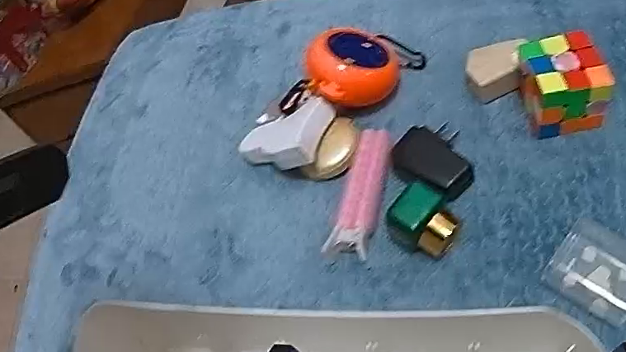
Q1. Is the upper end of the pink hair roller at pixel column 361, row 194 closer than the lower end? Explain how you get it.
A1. Ends: upper column 380, row 129; lower column 344, row 259
Axis, lower to upper (right, down, forward): x=0.28, y=-0.85, z=0.44
Result: No

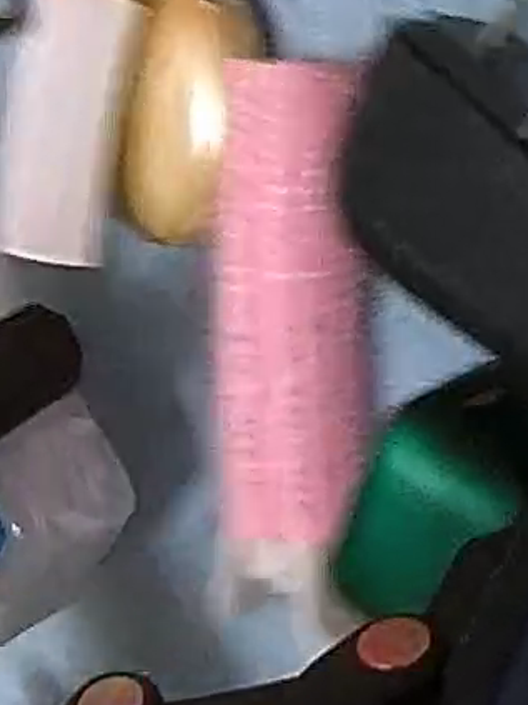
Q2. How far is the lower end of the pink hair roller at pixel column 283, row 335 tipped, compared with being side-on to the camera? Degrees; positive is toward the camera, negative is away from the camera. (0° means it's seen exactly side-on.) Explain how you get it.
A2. Ends: lower column 306, row 611; upper column 288, row 59
Axis, upper to lower (right, down, forward): x=0.02, y=1.00, z=0.06
Result: -3

